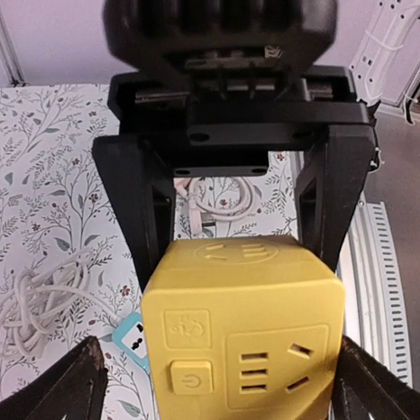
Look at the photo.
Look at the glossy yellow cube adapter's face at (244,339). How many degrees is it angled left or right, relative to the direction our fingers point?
Right by 1°
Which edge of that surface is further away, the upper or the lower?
Lower
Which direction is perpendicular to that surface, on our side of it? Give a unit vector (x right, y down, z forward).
[0.00, 0.13, -0.99]
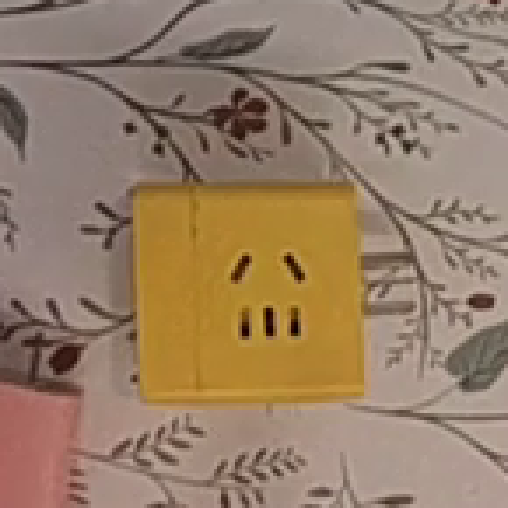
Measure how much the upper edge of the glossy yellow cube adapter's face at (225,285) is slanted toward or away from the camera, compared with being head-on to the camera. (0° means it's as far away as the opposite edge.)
Toward by 3°
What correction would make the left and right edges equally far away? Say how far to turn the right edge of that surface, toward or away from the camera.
Turn it toward the camera by 2°
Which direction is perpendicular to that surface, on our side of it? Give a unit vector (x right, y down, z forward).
[0.06, 0.02, -1.00]
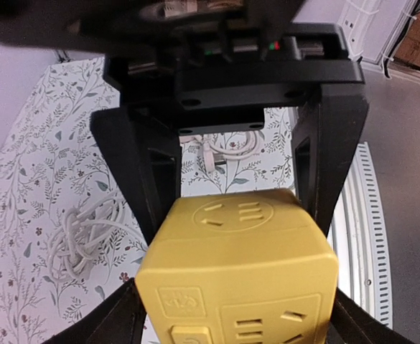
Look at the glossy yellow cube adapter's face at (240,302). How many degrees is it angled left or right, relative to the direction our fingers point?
0°
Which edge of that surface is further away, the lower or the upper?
Lower
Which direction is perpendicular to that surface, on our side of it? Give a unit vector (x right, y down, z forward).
[-0.07, 0.24, -0.97]
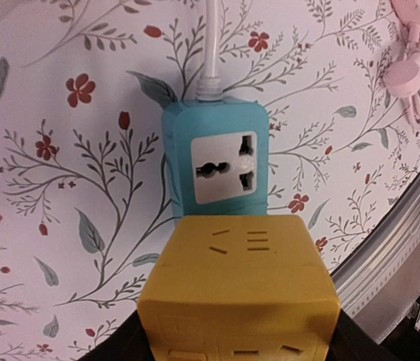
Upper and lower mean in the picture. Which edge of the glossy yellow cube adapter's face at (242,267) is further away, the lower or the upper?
Upper
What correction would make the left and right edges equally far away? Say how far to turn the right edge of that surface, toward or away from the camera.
Turn it away from the camera by 1°
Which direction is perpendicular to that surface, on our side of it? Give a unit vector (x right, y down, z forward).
[-0.05, -0.96, -0.29]
